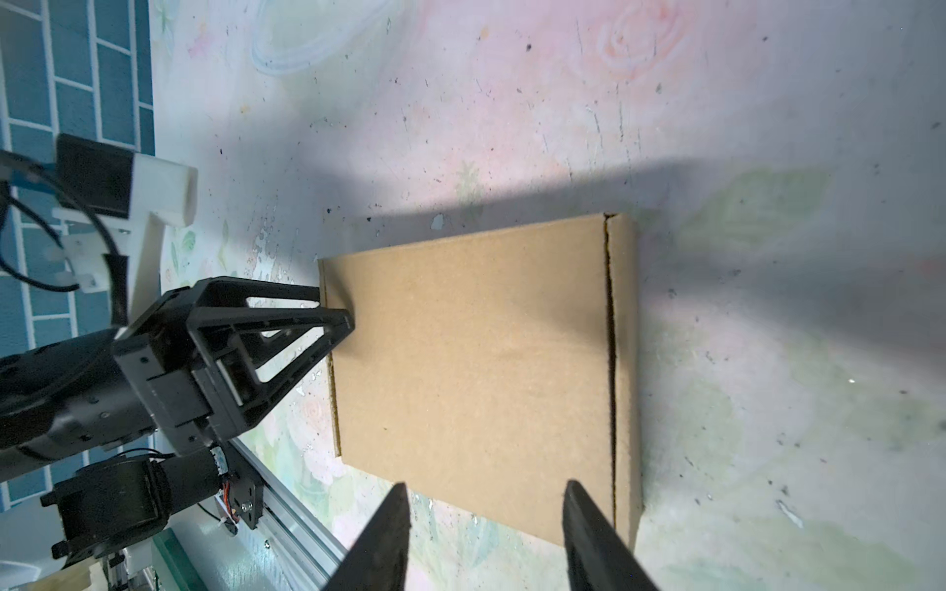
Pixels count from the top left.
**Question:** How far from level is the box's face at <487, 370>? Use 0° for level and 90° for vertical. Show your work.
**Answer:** Normal (right, down, forward): [-0.54, 0.07, -0.84]
Up: [-0.55, 0.07, -0.83]
Result: 1 deg

